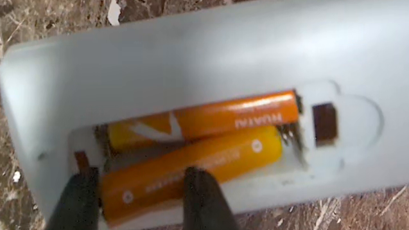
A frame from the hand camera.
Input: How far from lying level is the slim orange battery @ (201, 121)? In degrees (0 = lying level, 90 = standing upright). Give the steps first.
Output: Ends: left (107, 139); right (298, 104)
Axis, right to left (right, down, forward): [-0.98, 0.19, 0.02]
Up: [0.52, 0.39, -0.76]
Result: 27 degrees
